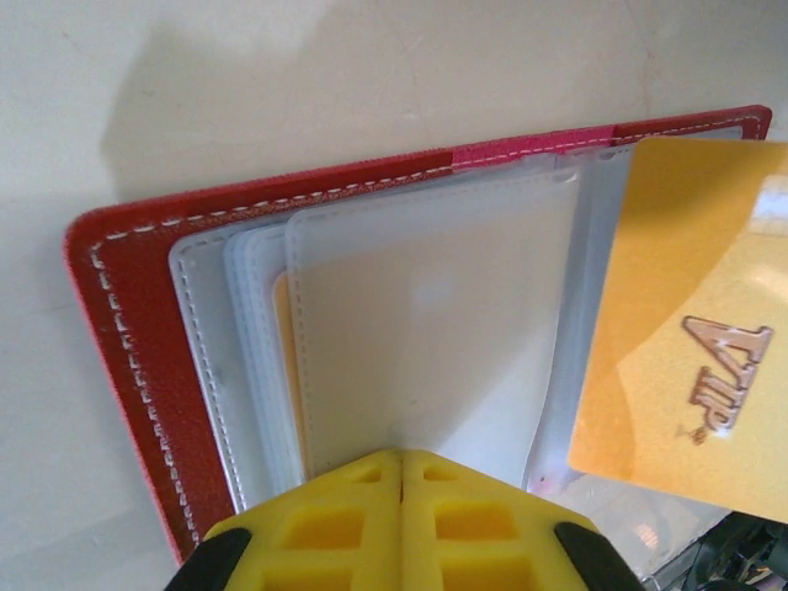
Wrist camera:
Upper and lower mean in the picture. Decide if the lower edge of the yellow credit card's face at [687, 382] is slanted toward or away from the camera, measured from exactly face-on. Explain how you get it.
Normal (right, down, forward): [-0.43, 0.37, -0.82]
Result: Away
